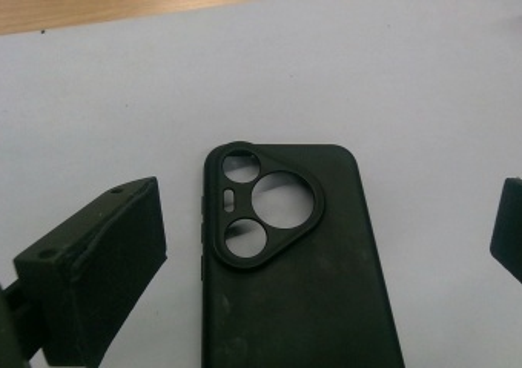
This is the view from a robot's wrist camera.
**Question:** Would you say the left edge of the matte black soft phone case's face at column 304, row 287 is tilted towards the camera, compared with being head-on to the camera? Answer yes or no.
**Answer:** Yes

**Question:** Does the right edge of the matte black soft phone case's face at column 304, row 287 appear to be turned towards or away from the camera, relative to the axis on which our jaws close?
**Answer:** Away from the camera

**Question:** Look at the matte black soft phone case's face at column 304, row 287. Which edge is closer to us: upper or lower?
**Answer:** The lower edge

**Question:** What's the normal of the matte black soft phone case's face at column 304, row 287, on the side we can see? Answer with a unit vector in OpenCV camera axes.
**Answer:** (0.08, -0.46, -0.88)

